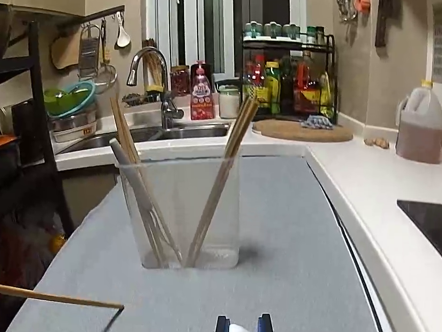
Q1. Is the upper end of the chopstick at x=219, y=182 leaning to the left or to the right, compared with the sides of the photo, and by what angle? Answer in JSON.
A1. {"direction": "right", "degrees": 21}

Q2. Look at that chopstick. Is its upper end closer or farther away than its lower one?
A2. closer

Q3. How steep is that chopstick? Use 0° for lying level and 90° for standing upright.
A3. 68°

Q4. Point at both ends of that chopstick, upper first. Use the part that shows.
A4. x=252, y=98 and x=189, y=267

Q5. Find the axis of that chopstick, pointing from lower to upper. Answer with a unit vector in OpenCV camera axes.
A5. x=0.32, y=-0.87, z=-0.38

